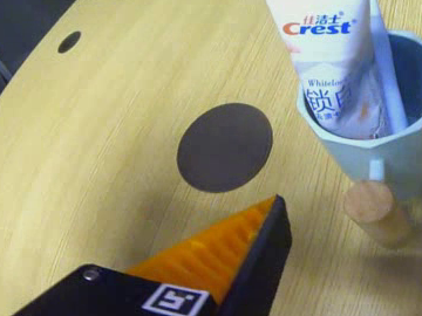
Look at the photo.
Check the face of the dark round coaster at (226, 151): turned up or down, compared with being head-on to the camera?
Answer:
Up.
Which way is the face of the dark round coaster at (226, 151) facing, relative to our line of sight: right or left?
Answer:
Left.
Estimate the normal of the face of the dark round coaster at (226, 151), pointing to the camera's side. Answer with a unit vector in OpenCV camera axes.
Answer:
(-0.54, -0.40, -0.74)
